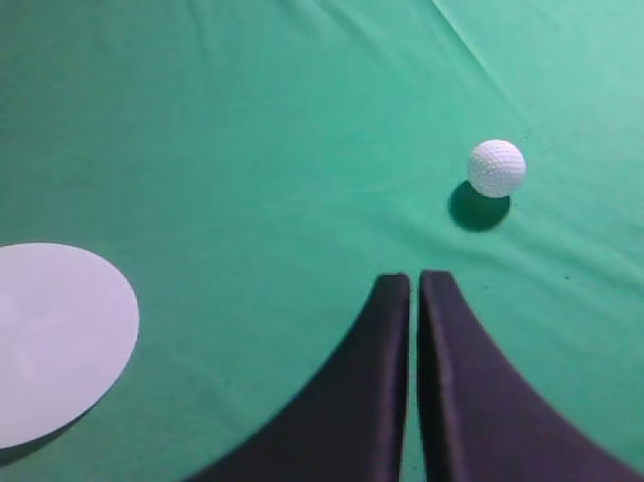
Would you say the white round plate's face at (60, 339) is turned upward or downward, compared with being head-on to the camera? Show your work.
Normal (right, down, forward): x=0.08, y=-0.61, z=-0.79
Result: Up
